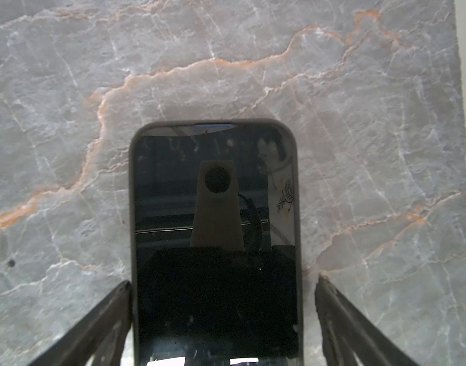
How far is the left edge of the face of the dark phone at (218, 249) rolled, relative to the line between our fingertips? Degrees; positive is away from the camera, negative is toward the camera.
-1
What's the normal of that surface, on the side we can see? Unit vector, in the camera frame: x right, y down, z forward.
(0.07, 0.03, -1.00)
